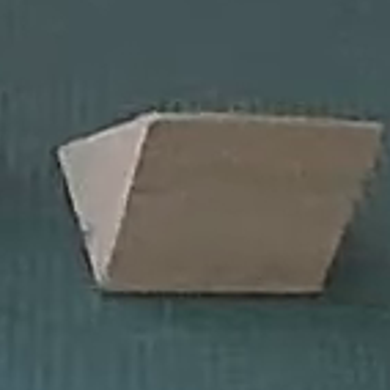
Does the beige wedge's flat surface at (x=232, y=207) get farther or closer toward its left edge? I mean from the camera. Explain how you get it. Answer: Normal (right, down, forward): (0.22, 0.63, -0.75)
Result: Closer
